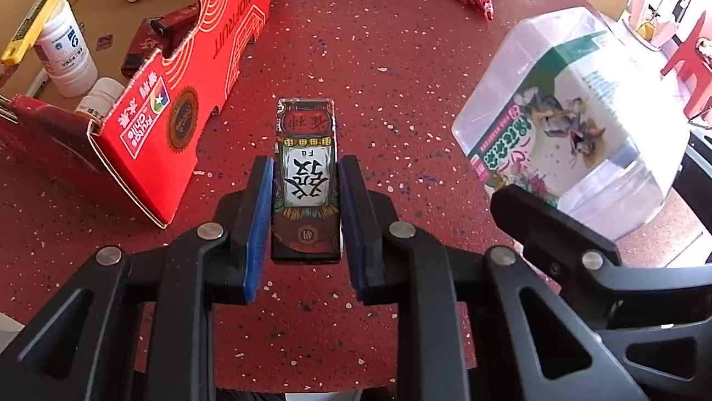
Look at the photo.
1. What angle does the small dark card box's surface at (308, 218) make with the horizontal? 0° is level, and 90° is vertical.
11 degrees
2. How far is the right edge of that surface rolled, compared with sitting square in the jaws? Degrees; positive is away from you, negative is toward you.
-2
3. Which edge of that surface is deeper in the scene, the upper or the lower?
Upper
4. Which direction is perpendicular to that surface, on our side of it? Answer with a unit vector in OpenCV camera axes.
(0.12, -0.24, -0.96)
